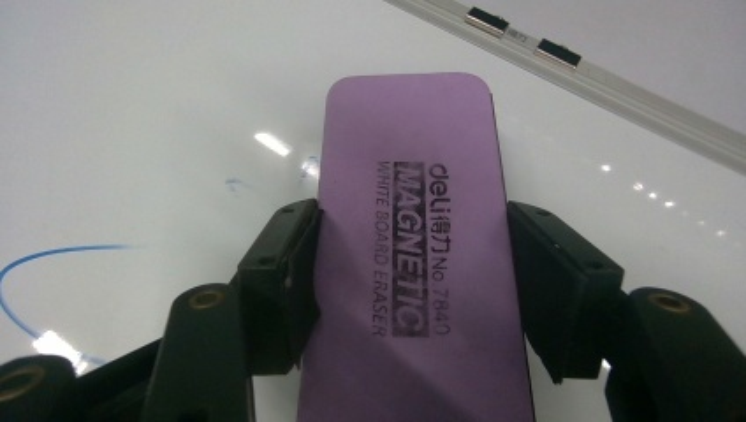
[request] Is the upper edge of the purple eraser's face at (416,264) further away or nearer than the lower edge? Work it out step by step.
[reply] Normal (right, down, forward): (-0.08, -0.37, -0.93)
Result: further away
